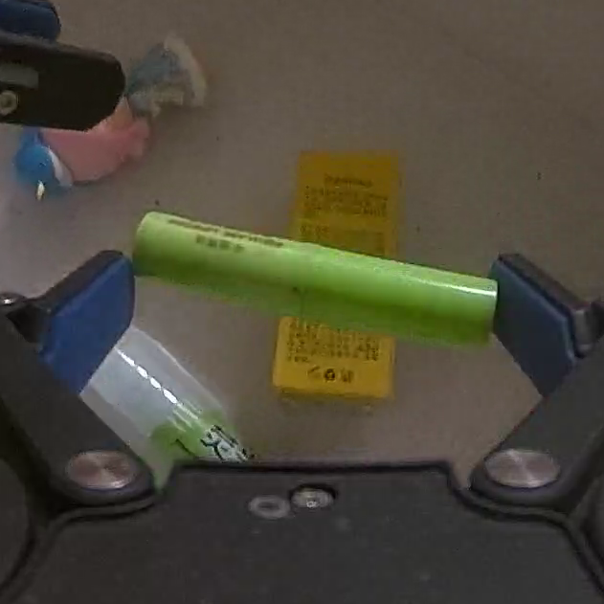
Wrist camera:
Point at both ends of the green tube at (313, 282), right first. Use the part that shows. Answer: (492, 318) and (135, 237)
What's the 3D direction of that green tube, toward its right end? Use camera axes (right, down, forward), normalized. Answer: x=0.97, y=0.23, z=-0.07
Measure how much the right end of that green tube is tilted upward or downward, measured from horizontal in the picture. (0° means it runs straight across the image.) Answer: 13° down
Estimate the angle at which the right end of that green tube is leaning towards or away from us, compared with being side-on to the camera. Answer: 3° towards
